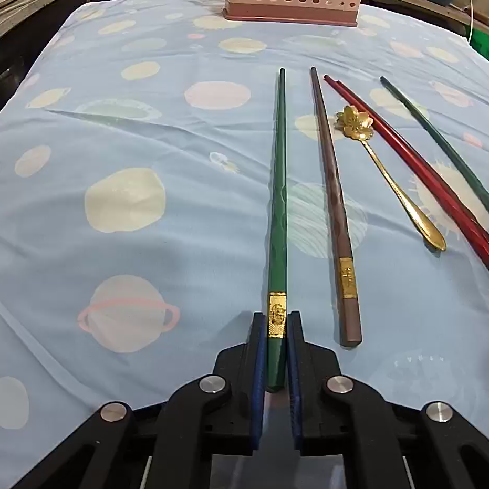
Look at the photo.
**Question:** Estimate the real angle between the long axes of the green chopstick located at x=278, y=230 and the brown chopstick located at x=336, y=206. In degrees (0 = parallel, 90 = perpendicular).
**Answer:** 1 degree

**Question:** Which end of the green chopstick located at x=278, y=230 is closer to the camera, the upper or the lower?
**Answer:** the lower end

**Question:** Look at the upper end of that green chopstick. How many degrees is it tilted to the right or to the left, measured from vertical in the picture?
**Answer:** 1 degree to the right

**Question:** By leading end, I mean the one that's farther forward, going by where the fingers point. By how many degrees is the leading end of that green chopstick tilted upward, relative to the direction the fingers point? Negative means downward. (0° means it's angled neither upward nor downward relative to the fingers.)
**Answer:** 39

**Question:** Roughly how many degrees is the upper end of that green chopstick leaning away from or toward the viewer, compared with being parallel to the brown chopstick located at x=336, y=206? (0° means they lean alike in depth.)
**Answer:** 0 degrees

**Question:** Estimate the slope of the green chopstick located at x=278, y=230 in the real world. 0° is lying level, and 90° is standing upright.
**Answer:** 0 degrees

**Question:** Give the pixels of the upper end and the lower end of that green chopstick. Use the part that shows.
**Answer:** x=281, y=69 and x=275, y=391

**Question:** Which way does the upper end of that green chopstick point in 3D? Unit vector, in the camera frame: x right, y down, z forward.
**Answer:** [0.08, -0.83, 0.56]

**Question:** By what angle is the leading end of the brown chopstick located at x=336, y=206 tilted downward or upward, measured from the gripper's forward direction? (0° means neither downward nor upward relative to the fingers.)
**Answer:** 39 degrees upward

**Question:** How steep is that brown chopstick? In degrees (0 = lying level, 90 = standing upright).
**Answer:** 0 degrees

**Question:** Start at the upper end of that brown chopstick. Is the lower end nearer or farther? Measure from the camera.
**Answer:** nearer

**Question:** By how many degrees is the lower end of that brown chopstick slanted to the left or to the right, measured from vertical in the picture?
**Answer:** 8 degrees to the right

